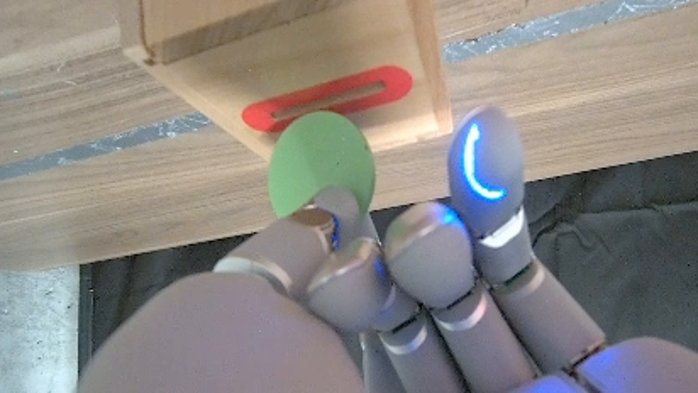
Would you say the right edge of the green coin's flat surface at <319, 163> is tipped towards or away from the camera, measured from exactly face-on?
Towards the camera.
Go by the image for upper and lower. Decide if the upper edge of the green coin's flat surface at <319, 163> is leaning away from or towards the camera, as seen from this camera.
Away from the camera.
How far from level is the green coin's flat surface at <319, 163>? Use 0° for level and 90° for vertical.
84°.
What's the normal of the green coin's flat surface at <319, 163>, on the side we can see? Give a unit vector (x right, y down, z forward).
(-0.33, -0.20, -0.92)
